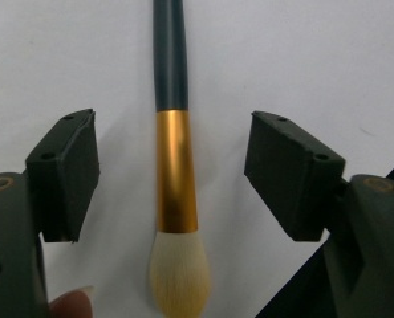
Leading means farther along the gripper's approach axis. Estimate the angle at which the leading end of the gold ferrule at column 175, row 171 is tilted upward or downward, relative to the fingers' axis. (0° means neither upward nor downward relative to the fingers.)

Upward by 73 degrees.

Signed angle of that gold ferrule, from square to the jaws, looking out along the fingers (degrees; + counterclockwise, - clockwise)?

3

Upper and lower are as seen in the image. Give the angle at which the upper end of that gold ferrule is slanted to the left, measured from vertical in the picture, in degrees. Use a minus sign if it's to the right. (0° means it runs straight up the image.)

3

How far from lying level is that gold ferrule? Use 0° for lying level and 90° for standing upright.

1 degree.

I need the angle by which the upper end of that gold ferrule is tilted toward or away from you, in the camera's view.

Toward me by 3 degrees.

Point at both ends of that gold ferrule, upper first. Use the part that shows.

column 172, row 111 and column 178, row 232

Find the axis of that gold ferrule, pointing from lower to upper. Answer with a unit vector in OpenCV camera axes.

[-0.05, -1.00, -0.01]

